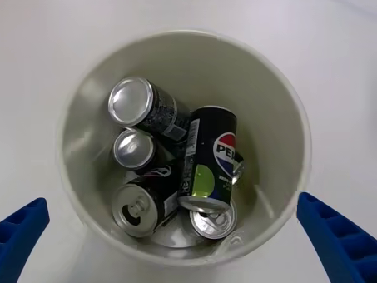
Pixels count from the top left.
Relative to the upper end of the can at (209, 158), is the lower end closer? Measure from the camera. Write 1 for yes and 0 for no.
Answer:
1
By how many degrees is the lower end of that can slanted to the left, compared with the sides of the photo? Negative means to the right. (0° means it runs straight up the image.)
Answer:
7
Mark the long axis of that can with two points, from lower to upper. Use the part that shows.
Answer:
(202, 212) and (216, 106)
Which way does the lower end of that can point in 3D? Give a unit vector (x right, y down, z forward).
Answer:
[-0.15, 0.89, -0.42]
